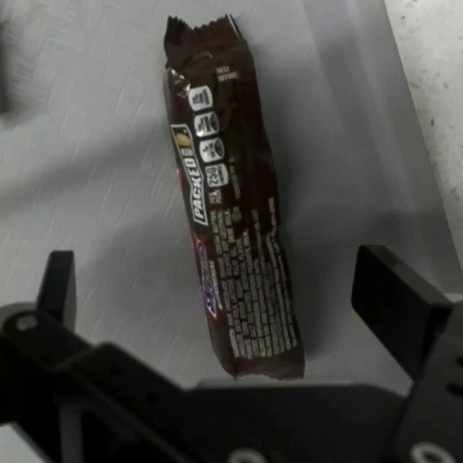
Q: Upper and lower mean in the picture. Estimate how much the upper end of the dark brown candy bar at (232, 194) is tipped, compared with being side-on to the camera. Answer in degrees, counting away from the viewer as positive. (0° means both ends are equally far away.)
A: -14
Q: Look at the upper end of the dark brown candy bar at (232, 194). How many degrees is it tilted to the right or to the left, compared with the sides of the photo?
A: 8° left
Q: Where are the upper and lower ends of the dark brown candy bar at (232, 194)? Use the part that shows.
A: (205, 9) and (259, 380)
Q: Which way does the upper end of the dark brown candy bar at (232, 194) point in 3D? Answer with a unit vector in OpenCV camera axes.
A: x=-0.13, y=-0.95, z=-0.29
